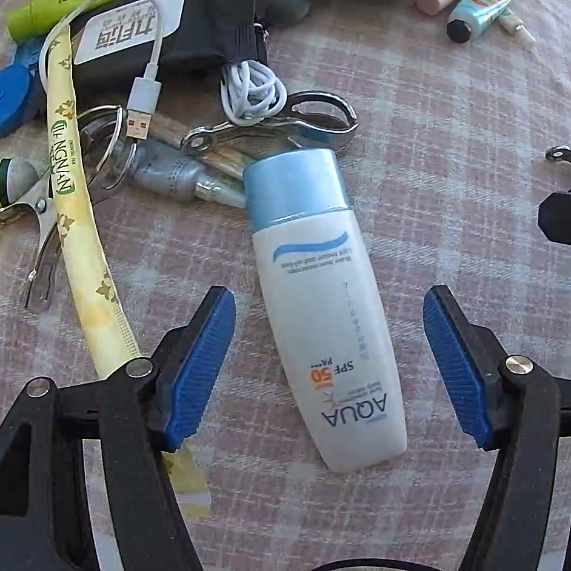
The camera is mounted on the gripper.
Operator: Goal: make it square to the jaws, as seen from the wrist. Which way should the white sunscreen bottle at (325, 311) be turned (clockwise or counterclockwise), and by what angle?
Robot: turn it 16° clockwise
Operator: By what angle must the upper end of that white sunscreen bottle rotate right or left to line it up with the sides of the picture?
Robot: turn it 14° right
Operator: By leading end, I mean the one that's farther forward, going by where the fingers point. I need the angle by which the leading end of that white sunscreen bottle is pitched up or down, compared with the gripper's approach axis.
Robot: 61° up
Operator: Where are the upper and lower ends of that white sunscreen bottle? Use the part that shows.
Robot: (286, 152) and (367, 466)
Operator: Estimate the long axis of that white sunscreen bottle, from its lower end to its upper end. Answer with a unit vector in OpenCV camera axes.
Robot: x=-0.23, y=-0.97, z=0.01
